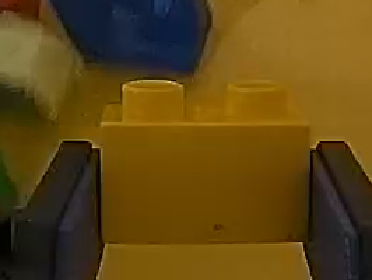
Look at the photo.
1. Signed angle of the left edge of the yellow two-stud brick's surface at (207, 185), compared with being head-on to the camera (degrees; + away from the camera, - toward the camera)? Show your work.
Normal (right, down, forward): x=-0.04, y=0.13, z=-0.99
Result: 1
